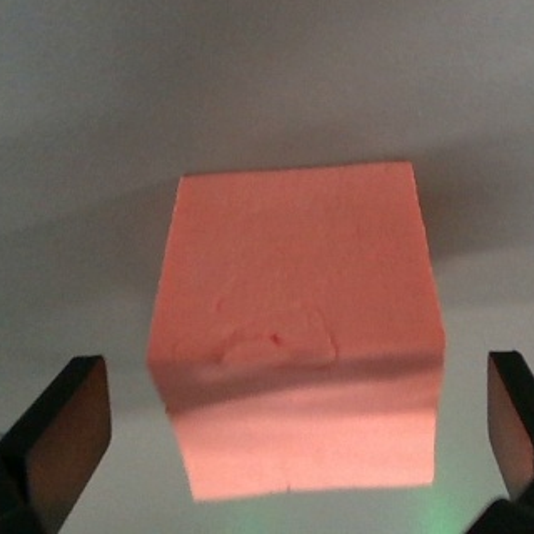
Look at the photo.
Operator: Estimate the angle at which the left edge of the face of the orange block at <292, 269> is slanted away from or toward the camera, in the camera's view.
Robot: away by 7°
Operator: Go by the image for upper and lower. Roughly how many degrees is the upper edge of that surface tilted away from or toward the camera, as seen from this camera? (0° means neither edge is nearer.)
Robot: away by 38°
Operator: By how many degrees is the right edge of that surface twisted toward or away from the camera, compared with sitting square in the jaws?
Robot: toward by 2°
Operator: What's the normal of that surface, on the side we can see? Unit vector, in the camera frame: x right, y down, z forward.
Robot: x=-0.13, y=-0.62, z=-0.77
